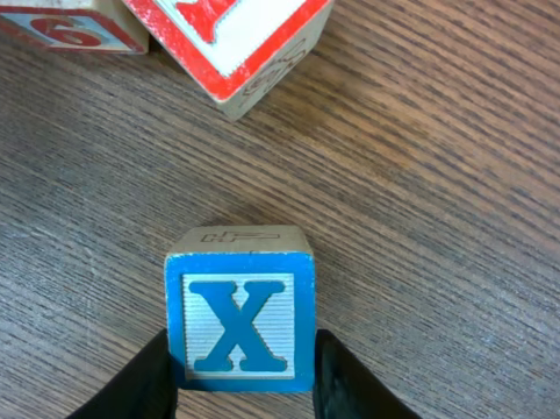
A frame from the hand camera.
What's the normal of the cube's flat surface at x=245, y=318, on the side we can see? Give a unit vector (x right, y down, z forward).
(0.04, 0.12, -0.99)

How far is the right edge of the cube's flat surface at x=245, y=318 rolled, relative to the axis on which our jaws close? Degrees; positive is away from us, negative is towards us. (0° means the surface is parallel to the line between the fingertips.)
-2

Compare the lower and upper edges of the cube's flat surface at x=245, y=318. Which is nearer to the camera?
Upper

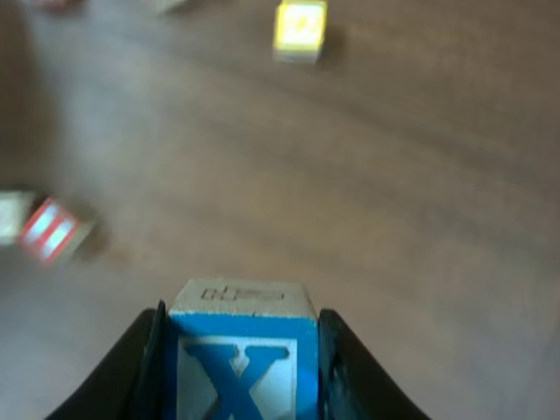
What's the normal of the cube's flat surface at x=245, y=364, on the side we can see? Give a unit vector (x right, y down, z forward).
(0.11, 0.13, -0.99)

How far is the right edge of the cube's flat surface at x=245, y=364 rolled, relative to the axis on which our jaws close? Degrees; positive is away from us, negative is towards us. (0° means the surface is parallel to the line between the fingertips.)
2

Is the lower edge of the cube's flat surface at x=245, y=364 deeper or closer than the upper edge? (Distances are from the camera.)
Deeper

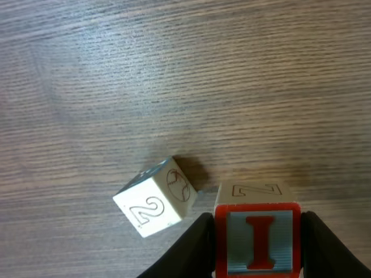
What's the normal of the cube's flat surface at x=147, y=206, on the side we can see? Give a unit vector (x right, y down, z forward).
(-0.32, 0.31, -0.89)

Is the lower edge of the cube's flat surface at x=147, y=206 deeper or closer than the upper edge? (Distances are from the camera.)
Deeper

